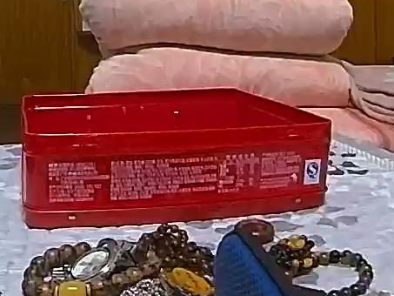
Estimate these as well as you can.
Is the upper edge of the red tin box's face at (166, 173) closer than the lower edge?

yes

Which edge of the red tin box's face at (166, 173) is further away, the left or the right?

right

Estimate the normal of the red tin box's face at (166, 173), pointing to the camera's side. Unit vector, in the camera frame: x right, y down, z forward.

(0.32, 0.19, -0.93)

